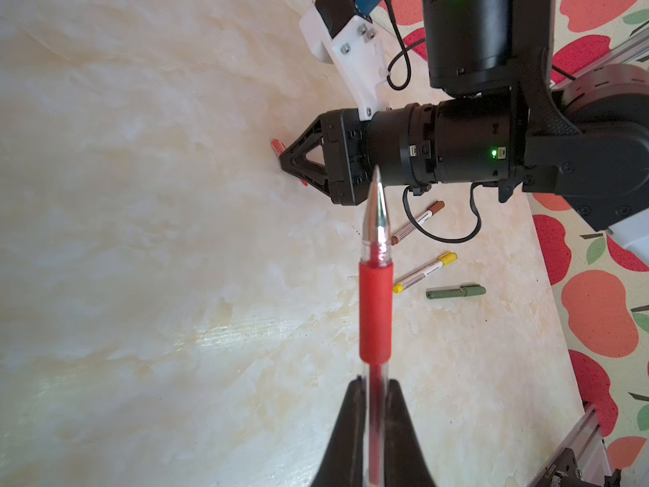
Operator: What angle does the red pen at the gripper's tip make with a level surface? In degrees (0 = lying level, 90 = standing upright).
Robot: 22 deg.
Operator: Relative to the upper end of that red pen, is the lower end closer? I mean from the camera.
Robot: Nope.
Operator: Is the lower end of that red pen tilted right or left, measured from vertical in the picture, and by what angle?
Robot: Left by 1 deg.
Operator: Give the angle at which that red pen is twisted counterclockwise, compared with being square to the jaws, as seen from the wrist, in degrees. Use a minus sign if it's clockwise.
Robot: -1
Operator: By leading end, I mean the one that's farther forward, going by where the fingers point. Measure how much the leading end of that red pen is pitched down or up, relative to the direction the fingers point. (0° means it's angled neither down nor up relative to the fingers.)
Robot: Up by 71 deg.
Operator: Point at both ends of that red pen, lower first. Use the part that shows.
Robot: <374, 486> and <377, 166>
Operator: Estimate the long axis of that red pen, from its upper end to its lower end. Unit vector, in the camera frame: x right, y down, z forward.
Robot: x=0.02, y=0.99, z=0.17
